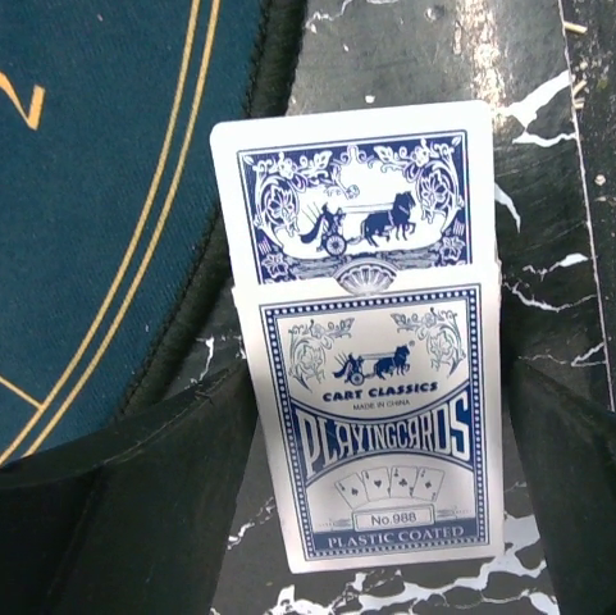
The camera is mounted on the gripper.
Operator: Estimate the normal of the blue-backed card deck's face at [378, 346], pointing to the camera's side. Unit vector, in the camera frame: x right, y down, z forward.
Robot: (-0.12, 0.28, -0.95)
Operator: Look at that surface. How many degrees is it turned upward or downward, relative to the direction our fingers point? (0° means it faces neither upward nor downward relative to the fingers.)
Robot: 33 degrees up.
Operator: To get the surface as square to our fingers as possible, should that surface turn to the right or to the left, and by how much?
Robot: Turn it 2 degrees left.
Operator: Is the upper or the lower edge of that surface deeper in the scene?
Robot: Lower.
